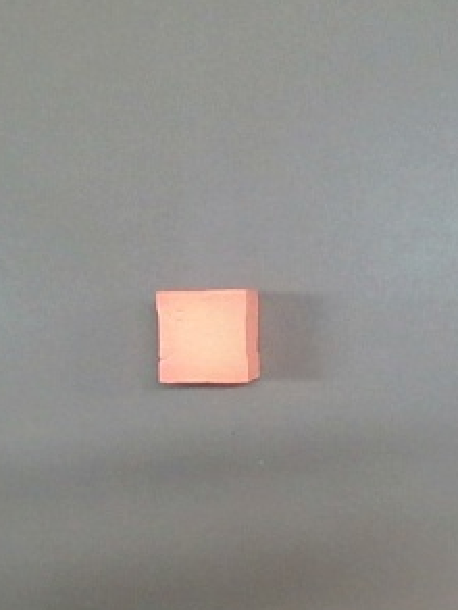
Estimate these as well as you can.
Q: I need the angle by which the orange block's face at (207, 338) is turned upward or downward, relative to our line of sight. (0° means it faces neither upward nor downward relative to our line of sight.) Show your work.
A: Normal (right, down, forward): x=-0.25, y=0.01, z=-0.97
Result: down by 3°
